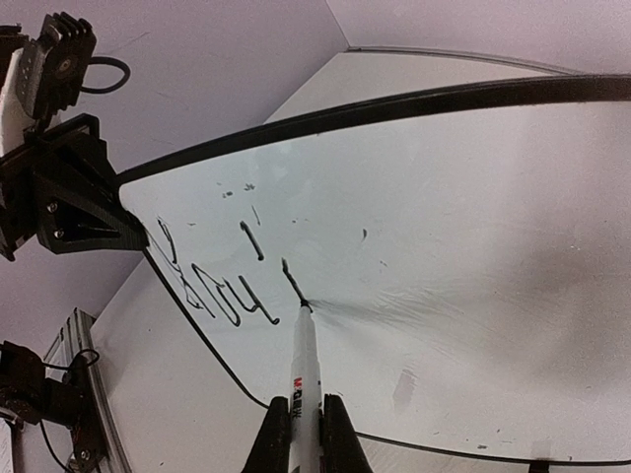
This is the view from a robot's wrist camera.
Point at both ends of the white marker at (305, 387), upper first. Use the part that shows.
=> (305, 303) and (305, 472)
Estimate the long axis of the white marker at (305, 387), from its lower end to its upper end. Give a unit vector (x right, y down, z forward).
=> (-0.03, -0.38, 0.93)
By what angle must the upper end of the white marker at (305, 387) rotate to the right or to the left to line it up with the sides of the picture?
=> 0°
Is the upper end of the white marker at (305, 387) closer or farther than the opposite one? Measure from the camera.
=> farther
